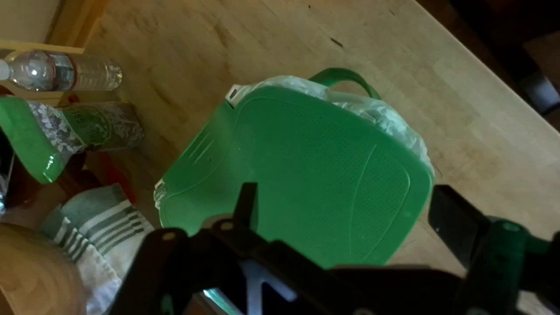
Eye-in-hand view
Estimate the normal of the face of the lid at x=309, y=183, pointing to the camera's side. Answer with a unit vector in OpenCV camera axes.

[-0.30, 0.20, -0.93]

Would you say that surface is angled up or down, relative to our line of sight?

down

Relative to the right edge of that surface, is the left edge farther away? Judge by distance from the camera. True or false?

true

